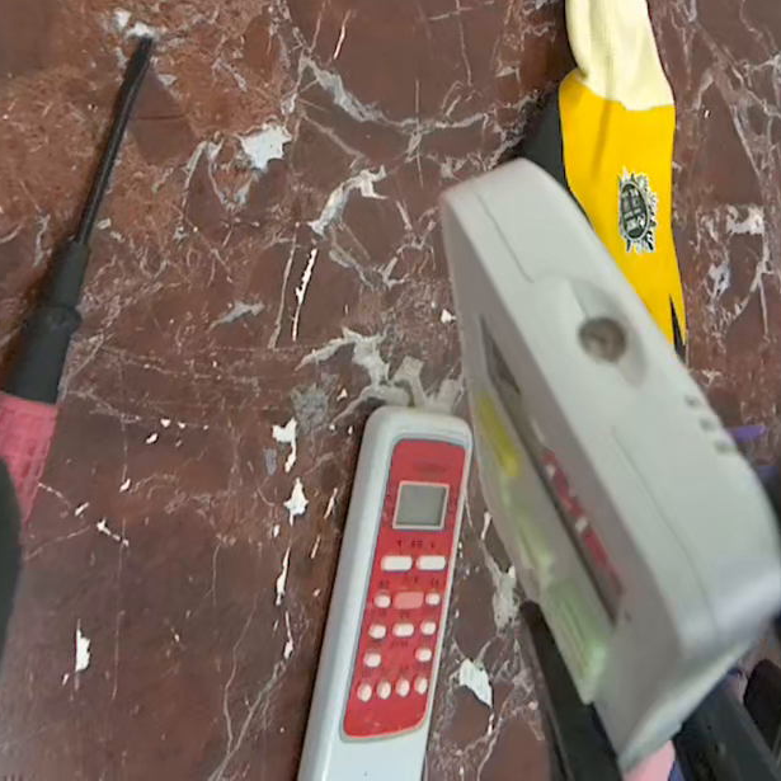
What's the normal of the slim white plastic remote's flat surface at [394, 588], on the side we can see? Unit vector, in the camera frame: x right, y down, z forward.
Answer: x=0.65, y=0.19, z=-0.74
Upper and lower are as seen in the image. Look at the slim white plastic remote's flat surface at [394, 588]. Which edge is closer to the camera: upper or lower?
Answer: upper
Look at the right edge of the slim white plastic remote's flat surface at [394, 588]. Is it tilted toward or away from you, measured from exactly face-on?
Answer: away
